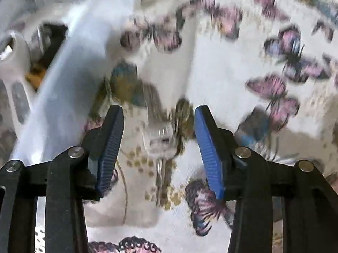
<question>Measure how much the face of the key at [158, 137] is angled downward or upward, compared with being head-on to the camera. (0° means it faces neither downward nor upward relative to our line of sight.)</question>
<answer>Upward by 17 degrees</answer>
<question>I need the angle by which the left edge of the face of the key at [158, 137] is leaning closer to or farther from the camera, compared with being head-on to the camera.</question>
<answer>Farther from the camera by 3 degrees</answer>
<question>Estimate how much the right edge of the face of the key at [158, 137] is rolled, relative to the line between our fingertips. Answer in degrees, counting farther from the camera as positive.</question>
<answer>-3</answer>
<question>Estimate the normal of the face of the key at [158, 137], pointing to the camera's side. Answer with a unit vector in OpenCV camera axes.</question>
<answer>(-0.01, -0.33, -0.94)</answer>
